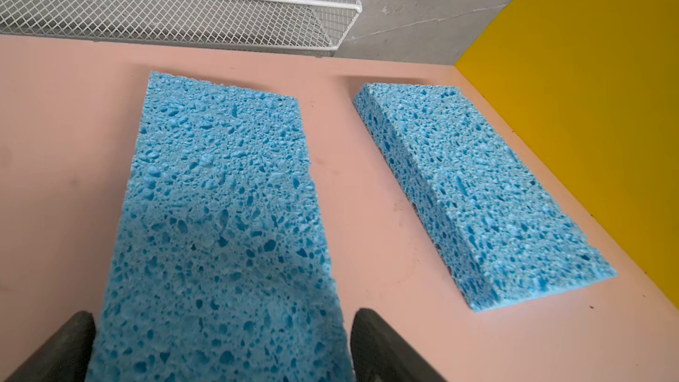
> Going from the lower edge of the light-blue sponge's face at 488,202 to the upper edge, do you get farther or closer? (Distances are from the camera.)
farther
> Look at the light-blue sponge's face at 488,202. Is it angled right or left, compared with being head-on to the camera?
right
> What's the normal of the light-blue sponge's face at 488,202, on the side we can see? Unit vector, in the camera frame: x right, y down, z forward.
[0.46, -0.54, -0.71]
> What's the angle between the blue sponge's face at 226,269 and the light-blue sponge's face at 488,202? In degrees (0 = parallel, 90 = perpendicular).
3°
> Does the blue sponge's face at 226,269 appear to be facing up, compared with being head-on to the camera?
yes
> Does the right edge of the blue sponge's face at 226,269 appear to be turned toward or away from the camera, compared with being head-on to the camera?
away from the camera
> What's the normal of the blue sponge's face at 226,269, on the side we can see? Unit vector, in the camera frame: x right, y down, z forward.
[0.42, -0.59, -0.69]
